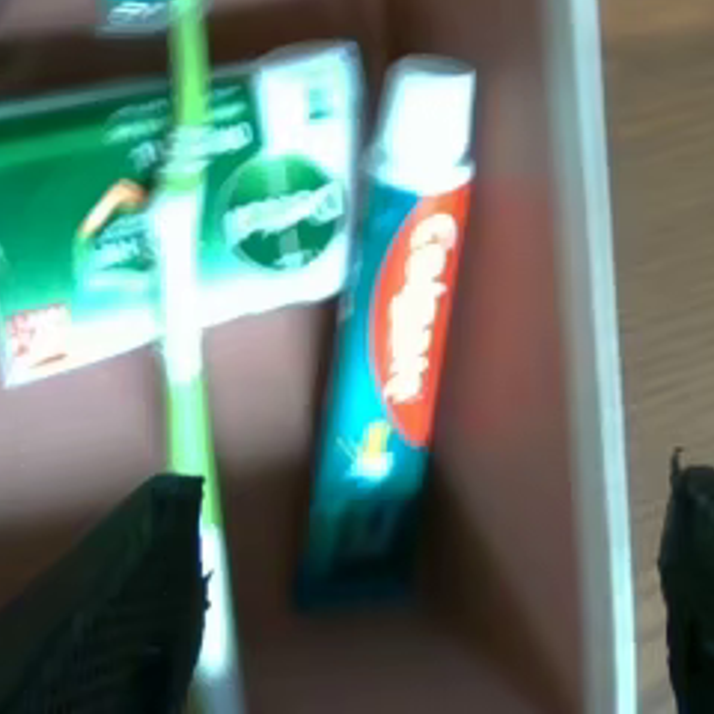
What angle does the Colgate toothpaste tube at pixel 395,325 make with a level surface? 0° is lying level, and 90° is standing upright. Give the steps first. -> Ends: upper 439,58; lower 347,612
Axis, lower to upper (right, down, forward): x=0.12, y=-0.82, z=-0.56
Up: x=0.35, y=0.22, z=-0.91
Result: 22 degrees.
